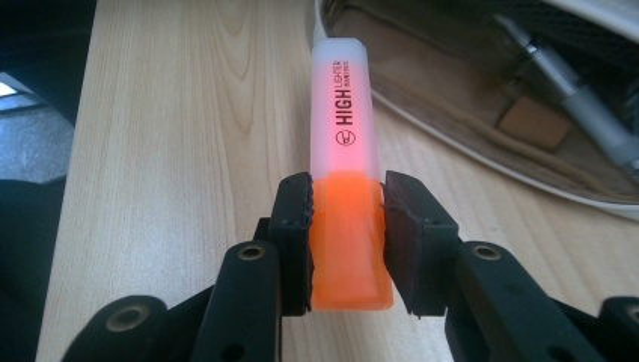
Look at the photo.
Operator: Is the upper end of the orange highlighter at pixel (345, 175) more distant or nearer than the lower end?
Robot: more distant
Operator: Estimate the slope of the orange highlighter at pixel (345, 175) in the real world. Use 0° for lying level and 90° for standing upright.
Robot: 5 deg
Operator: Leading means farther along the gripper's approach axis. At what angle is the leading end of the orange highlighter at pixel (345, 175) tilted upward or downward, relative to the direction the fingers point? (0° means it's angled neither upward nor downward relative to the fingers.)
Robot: up by 41 deg
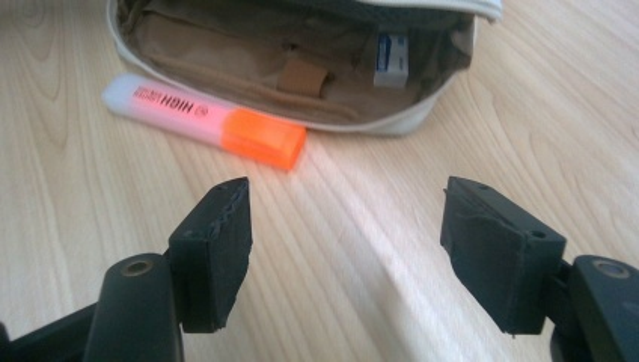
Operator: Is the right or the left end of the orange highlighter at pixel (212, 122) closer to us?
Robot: right
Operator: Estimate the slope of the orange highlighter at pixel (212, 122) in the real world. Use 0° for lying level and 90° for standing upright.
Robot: 1 deg
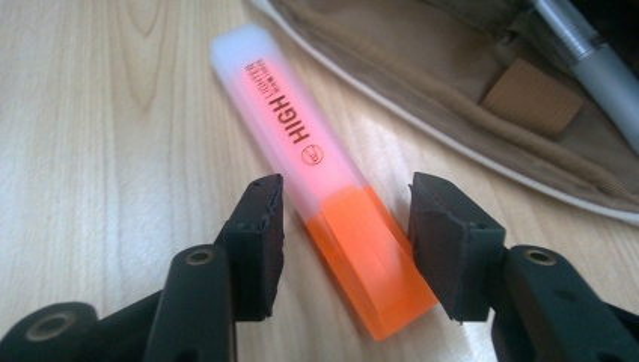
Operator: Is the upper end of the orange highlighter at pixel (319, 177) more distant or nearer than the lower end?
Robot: more distant
